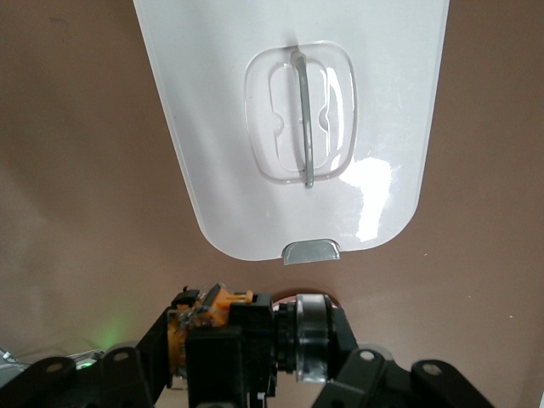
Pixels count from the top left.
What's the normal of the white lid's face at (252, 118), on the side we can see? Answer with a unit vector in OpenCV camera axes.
x=0.02, y=0.54, z=-0.84

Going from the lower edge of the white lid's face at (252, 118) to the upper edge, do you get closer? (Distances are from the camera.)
yes

